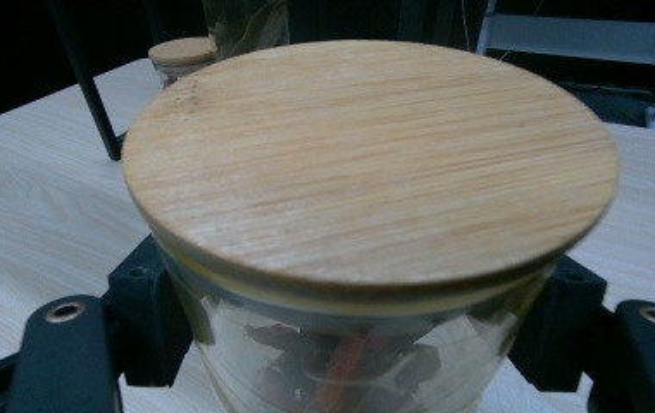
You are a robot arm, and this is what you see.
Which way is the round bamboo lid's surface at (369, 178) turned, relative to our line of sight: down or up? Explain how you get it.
Normal (right, down, forward): [0.02, -0.73, -0.68]
Result: up

